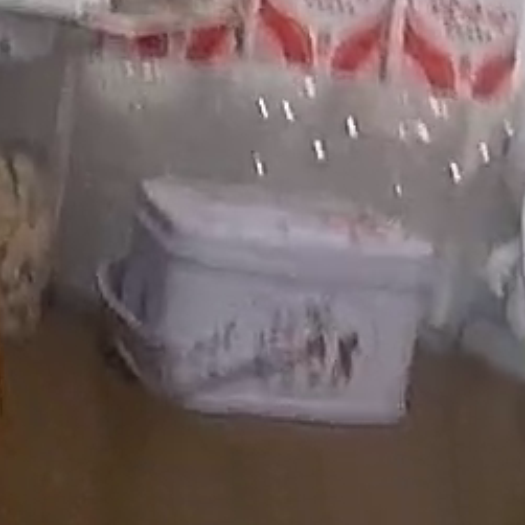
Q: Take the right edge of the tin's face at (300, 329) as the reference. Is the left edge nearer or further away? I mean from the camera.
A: Nearer
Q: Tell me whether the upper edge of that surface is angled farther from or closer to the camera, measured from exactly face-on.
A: Closer to the camera
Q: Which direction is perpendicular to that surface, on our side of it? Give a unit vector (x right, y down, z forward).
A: (0.36, 0.22, -0.91)
